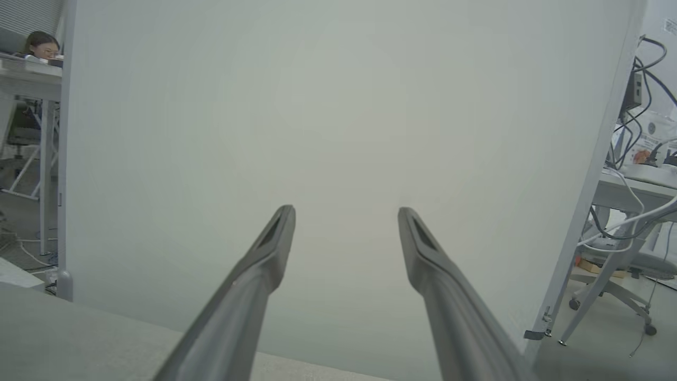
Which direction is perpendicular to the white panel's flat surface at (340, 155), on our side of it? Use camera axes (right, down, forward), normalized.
x=-0.13, y=0.13, z=-0.98
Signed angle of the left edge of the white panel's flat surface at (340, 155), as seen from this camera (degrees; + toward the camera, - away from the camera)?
-7
